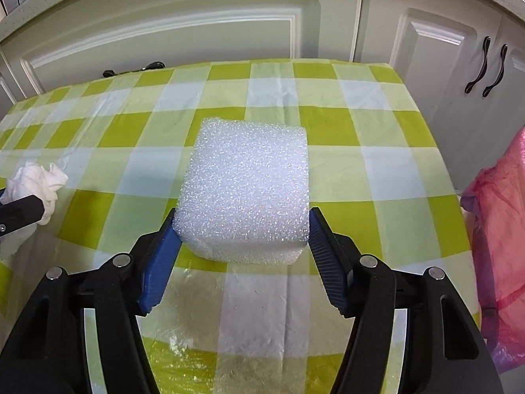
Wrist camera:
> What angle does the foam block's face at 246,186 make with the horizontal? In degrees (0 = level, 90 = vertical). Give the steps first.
Normal (right, down, forward): (0.00, -0.43, -0.90)
Up: (-0.03, -0.50, -0.87)
Result: 5 degrees.
